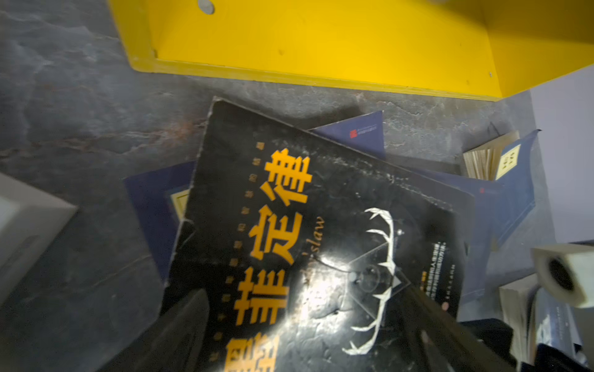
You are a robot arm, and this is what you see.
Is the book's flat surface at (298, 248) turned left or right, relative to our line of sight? right
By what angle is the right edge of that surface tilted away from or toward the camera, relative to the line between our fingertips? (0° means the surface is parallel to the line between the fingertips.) away by 24 degrees
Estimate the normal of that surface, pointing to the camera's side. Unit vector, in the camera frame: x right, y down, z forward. x=0.40, y=0.02, z=-0.92
